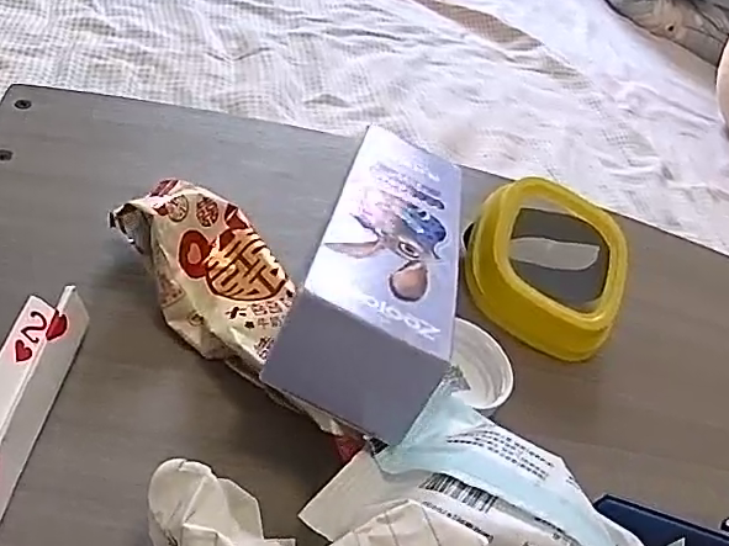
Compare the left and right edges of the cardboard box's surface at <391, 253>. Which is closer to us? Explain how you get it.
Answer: Normal (right, down, forward): (0.43, -0.76, -0.49)
Result: the left edge
